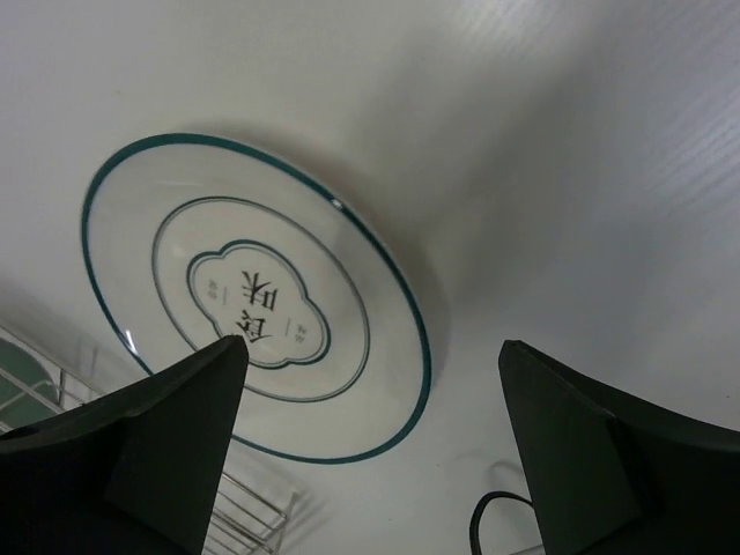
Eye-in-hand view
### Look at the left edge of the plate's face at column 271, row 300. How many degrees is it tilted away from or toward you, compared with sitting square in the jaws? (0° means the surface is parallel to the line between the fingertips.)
20° away

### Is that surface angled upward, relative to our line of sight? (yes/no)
No

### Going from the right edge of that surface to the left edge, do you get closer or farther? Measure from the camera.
Farther

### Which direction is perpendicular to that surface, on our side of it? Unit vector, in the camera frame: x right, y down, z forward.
(-0.34, 0.51, -0.79)

